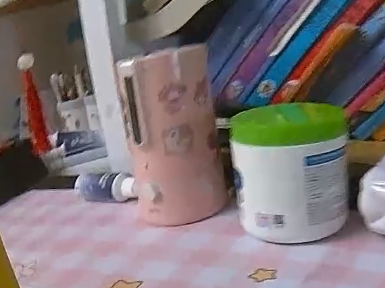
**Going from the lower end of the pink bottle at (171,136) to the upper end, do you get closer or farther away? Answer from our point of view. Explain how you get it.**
Ends: upper (160,50); lower (186,223)
Axis, lower to upper (right, down, forward): x=-0.15, y=-0.96, z=-0.23
Result: closer

